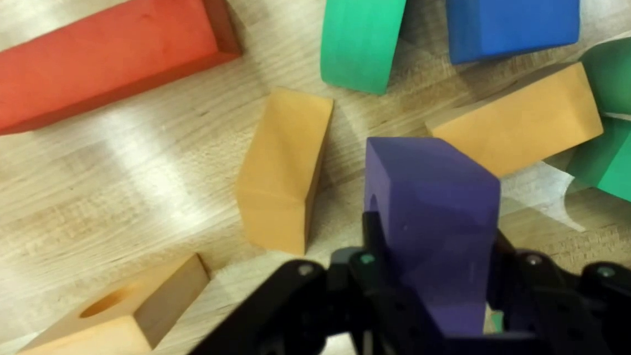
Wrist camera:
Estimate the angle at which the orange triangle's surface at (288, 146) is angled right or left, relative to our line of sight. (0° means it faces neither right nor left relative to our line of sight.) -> left by 4°
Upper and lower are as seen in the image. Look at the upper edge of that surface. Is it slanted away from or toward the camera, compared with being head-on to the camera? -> away from the camera
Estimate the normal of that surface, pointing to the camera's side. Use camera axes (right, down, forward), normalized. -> [0.00, -0.49, -0.87]
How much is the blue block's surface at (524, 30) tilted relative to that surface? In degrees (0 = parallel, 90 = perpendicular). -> 43°
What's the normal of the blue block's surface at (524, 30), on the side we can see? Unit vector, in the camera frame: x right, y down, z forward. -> [-0.24, 0.21, -0.95]
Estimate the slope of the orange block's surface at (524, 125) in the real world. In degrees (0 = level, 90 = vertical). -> 2°
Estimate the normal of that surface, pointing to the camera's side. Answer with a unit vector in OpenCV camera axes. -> [-0.19, 0.20, -0.96]
